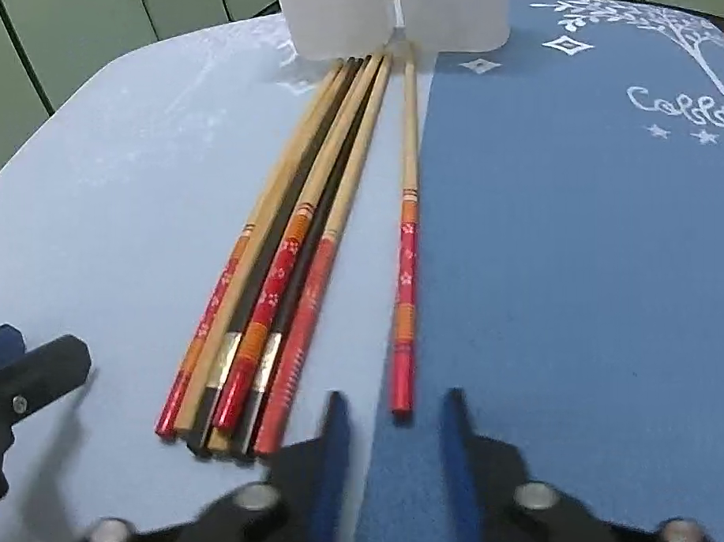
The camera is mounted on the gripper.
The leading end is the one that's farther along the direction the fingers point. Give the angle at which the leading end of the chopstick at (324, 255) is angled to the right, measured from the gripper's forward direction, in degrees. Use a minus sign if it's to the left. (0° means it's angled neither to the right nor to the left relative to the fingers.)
10

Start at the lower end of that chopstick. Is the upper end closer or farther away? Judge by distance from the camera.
Farther away.

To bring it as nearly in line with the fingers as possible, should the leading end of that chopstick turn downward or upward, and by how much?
Turn it 37° downward.

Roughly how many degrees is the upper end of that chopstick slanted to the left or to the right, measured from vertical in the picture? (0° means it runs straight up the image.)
18° to the right.

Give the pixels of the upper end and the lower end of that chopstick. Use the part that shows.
(393, 57) and (265, 457)

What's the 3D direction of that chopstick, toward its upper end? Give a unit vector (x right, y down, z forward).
(0.19, -0.76, 0.63)

